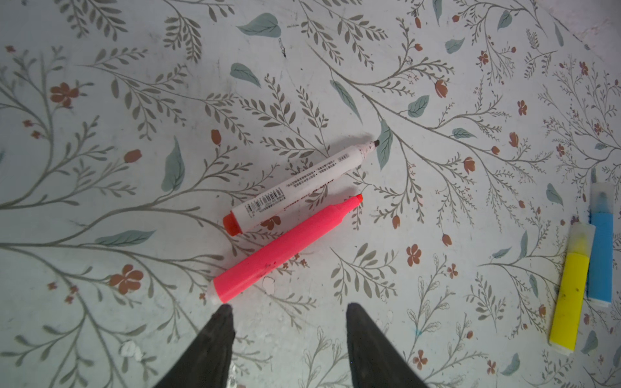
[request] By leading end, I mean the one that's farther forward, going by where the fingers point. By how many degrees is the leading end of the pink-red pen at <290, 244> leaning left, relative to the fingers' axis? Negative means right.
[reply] -61
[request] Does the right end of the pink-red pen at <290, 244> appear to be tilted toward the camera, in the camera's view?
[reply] No
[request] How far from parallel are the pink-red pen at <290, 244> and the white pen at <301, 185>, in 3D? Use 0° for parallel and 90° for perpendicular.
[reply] 1 degree
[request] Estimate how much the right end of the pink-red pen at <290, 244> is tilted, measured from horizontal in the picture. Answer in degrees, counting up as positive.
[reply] 33
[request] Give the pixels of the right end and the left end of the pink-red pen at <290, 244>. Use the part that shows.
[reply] <362, 196> and <209, 296>
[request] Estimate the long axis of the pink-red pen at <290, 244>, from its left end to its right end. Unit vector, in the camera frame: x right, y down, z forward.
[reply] (0.81, -0.46, 0.36)
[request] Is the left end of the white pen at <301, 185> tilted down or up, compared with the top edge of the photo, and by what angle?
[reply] Down by 29 degrees
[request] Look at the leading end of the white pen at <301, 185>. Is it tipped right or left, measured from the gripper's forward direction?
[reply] Right
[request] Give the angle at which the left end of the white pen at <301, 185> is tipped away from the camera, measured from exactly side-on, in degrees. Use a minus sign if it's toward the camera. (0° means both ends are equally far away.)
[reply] -23
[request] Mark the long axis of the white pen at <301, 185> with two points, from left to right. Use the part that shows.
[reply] <225, 227> and <379, 142>
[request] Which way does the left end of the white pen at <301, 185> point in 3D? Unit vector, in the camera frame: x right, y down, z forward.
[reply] (-0.82, 0.44, -0.36)
